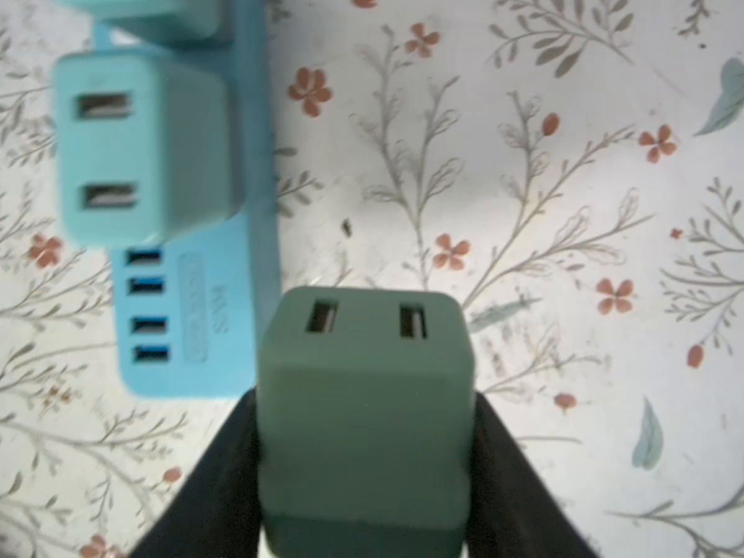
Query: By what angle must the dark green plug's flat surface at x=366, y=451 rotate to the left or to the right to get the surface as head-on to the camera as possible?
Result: Turn it to the right by 3 degrees
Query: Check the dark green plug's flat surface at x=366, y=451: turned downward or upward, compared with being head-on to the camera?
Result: Downward
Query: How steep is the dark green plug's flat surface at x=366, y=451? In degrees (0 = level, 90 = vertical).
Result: 5 degrees
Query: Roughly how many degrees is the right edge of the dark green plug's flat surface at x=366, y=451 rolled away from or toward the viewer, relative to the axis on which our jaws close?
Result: Toward the viewer by 3 degrees
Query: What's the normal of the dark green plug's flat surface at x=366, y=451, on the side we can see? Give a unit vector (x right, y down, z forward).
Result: [-0.03, 0.37, -0.93]
